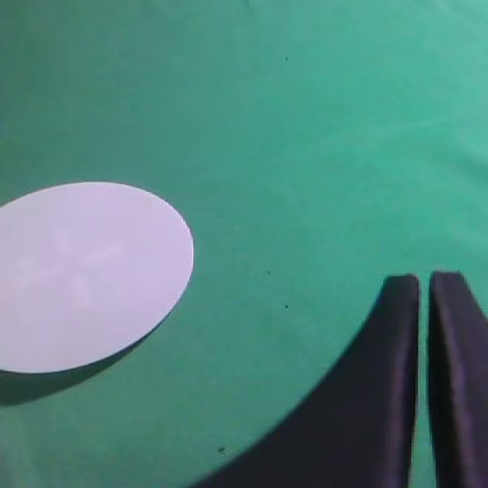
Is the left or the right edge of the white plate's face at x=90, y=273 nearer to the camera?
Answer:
The right edge
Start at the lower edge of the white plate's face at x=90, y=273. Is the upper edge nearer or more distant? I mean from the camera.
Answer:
More distant
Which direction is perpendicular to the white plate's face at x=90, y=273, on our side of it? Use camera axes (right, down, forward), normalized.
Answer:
[-0.08, -0.61, -0.78]
